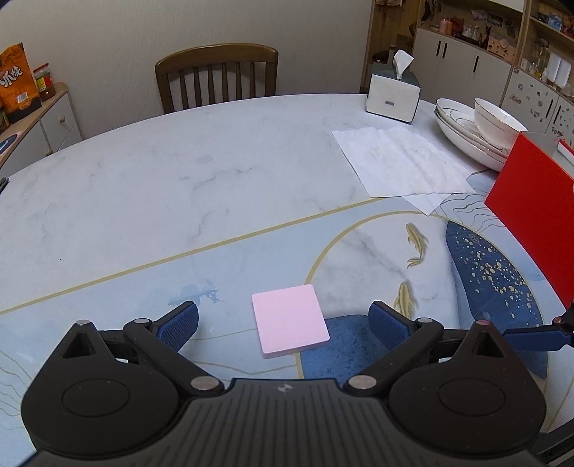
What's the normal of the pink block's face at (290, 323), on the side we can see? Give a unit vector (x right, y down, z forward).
(0.04, -0.67, -0.75)
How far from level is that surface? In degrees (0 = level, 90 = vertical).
1°.
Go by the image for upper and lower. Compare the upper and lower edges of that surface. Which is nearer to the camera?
The lower edge.
